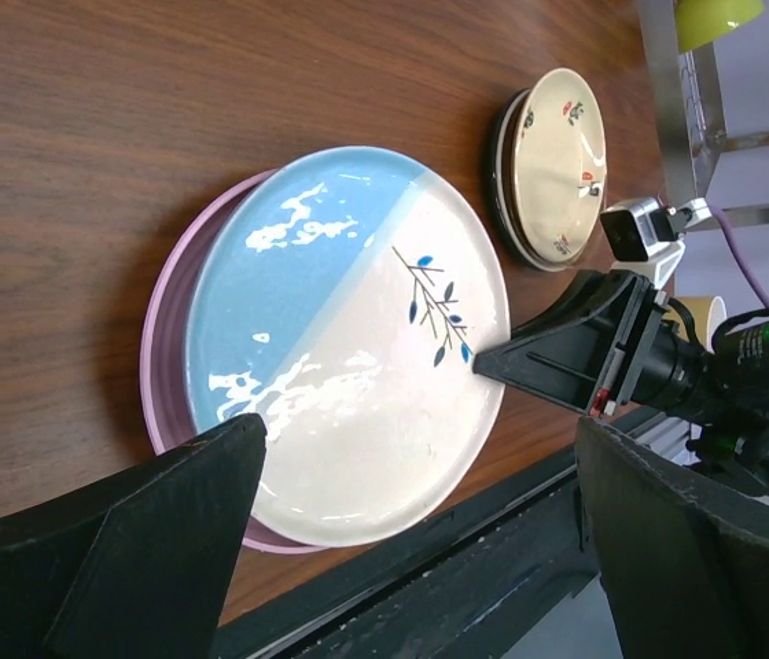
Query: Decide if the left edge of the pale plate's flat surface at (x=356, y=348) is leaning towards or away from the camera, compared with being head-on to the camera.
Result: Towards
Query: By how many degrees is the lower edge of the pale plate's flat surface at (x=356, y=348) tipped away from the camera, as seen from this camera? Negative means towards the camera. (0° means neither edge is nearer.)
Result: 4
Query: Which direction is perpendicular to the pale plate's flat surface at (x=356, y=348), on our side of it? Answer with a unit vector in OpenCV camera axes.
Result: (0.68, 0.03, -0.73)
